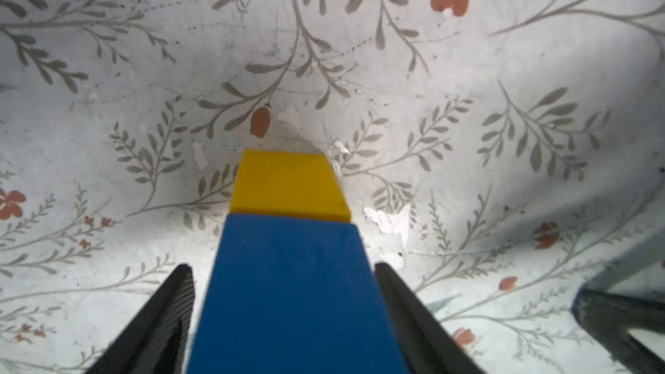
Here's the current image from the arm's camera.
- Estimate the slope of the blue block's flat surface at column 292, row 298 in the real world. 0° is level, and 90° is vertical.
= 84°
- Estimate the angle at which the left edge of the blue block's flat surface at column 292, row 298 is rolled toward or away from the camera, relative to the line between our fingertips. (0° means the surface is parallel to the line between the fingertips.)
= 6° toward
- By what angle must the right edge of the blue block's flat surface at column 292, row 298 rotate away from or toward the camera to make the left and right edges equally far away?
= Turn it 9° toward the camera
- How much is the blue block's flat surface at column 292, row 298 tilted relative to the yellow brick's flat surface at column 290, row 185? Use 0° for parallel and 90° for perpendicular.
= 6°
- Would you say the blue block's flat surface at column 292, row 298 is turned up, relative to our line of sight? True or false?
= True
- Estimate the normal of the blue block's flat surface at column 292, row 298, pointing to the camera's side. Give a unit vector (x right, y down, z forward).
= x=0.17, y=-0.84, z=-0.51
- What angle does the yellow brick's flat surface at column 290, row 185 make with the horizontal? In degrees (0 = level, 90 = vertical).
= 90°
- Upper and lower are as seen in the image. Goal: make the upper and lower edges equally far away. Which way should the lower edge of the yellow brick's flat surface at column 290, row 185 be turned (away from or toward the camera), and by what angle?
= Turn it 63° away from the camera
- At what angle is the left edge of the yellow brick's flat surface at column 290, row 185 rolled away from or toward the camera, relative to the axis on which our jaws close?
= 5° toward
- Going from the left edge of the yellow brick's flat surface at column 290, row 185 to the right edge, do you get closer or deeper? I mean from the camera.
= Deeper
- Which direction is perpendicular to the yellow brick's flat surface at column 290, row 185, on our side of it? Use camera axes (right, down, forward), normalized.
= x=0.14, y=-0.89, z=-0.43
